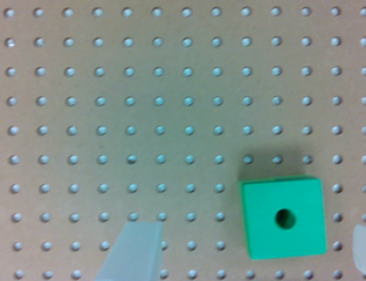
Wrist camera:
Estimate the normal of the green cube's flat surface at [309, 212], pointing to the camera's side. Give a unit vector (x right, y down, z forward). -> (0.01, 0.01, -1.00)
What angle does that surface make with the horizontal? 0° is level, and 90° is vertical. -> 0 degrees
